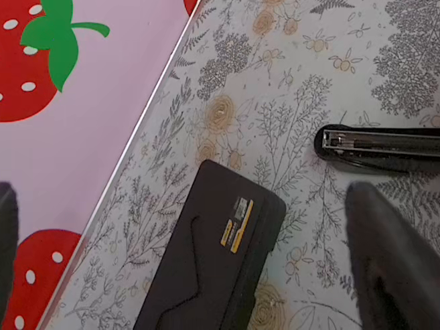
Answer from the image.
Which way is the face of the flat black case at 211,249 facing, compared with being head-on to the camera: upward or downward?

upward

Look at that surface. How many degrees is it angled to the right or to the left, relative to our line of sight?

to the left by 40 deg

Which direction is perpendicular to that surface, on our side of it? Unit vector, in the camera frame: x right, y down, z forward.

[-0.61, -0.30, -0.73]

